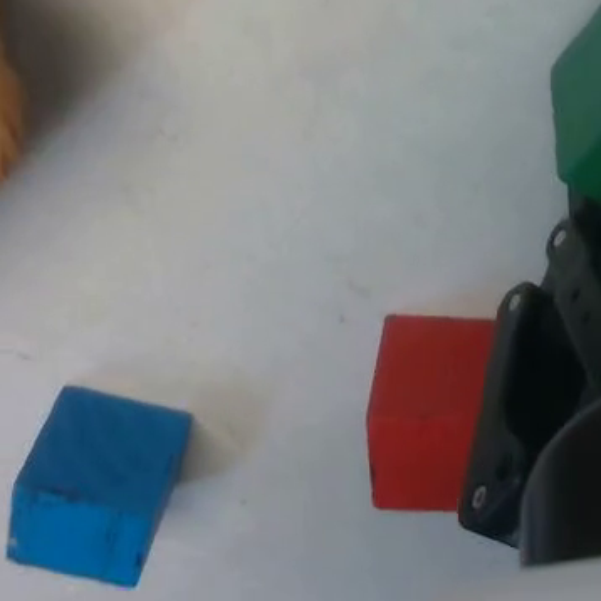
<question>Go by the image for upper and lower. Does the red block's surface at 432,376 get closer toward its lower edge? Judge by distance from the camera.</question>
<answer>Yes</answer>
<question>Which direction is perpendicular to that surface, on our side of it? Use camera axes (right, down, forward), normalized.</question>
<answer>(-0.10, -0.73, -0.67)</answer>
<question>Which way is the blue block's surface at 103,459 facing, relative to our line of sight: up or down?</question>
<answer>Up</answer>
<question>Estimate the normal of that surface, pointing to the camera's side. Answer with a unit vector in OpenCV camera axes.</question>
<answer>(0.19, -0.67, -0.72)</answer>
